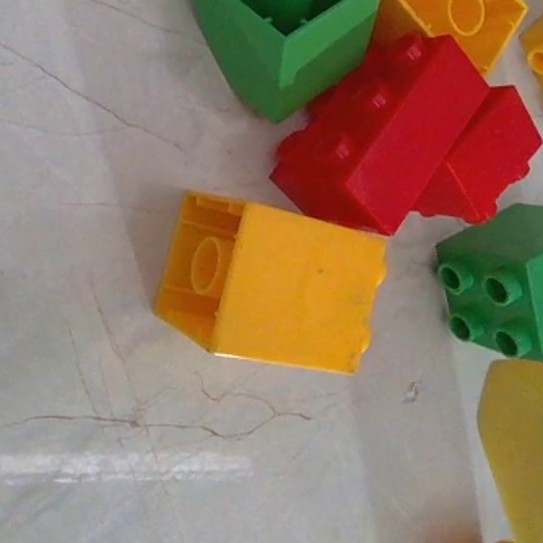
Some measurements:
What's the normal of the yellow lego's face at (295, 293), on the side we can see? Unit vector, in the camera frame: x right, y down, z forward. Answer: (0.52, 0.17, -0.83)
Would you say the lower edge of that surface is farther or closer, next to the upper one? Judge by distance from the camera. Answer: farther
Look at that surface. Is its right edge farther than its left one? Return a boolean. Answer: true
